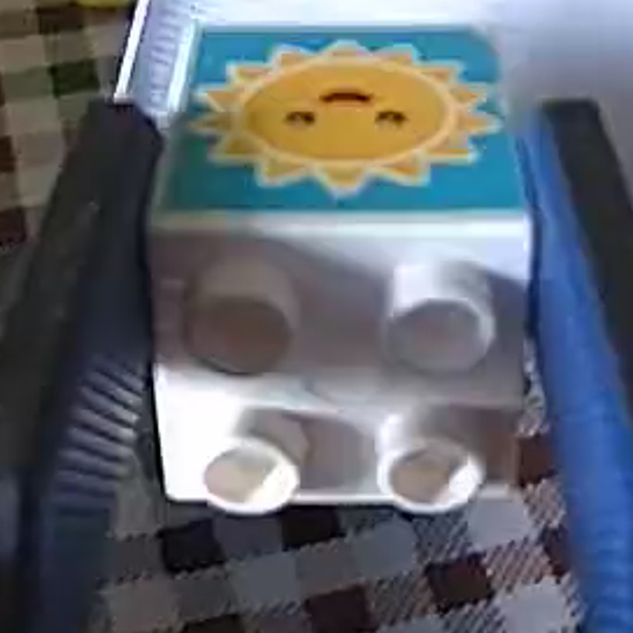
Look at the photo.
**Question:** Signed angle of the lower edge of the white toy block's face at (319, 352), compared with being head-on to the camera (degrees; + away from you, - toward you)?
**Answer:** 35

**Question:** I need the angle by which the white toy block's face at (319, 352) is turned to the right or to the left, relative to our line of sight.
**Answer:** 1 degree left

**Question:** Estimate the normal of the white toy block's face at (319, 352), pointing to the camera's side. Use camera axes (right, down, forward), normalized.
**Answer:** x=-0.01, y=0.55, z=-0.84

